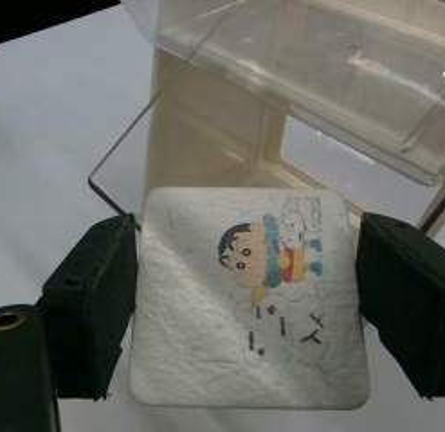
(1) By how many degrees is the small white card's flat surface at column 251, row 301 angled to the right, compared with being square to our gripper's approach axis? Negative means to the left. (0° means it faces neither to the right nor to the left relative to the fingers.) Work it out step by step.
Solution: Normal (right, down, forward): (-0.01, -0.39, -0.92)
Fingers: (-0.03, -0.31, 0.95)
Result: -3
